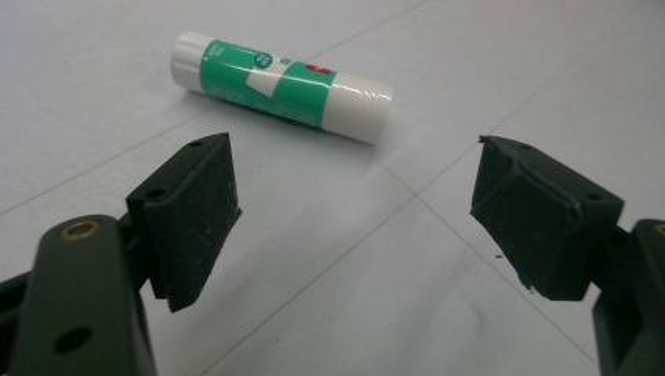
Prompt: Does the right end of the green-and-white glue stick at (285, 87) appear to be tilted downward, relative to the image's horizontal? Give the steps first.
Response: Ends: right (385, 118); left (172, 53)
Result: yes

